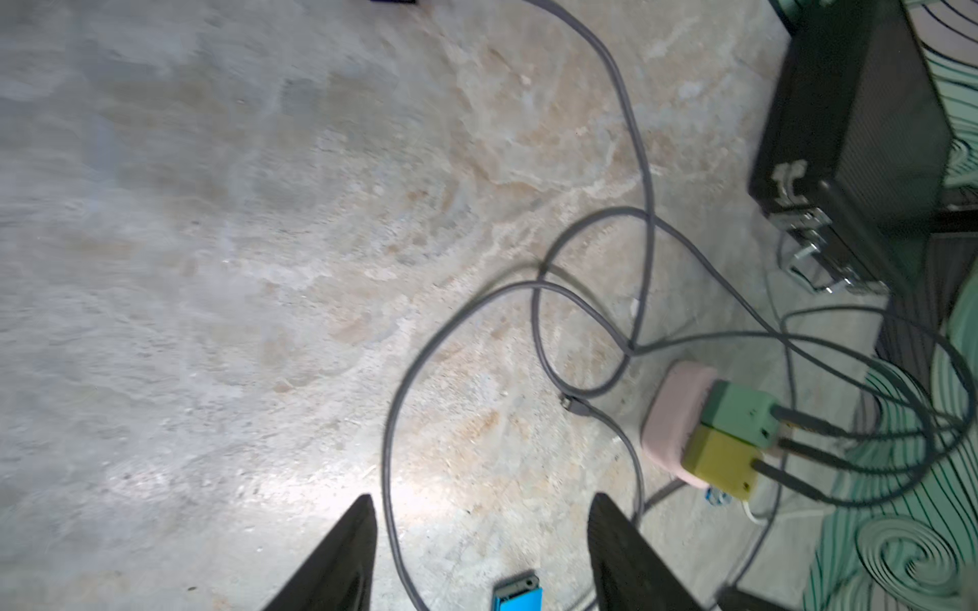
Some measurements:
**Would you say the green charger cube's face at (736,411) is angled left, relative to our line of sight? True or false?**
true

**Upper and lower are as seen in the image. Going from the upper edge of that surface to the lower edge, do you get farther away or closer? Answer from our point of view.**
closer

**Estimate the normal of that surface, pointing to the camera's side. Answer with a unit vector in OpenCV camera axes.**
[-0.76, -0.45, -0.47]

